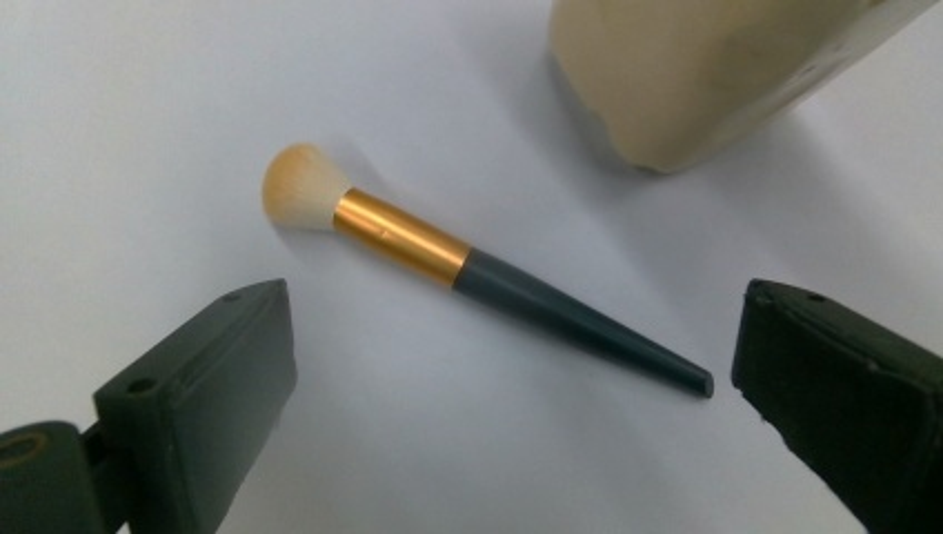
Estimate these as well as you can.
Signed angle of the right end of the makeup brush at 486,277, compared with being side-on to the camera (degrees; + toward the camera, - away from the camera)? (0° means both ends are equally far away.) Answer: -4
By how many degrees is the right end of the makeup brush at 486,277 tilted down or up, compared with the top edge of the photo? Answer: 26° down.
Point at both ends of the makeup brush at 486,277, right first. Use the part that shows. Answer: 713,389 and 268,170
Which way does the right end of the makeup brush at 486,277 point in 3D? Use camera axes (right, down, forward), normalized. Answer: x=0.90, y=0.44, z=0.02
